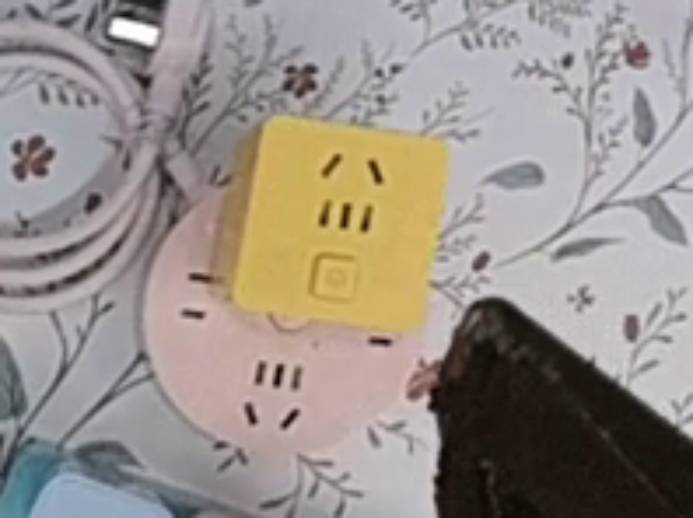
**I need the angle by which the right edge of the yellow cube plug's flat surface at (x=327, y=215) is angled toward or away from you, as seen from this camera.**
10 degrees away.

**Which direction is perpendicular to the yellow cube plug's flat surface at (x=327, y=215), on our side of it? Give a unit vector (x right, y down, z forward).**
(0.20, 0.01, -0.98)

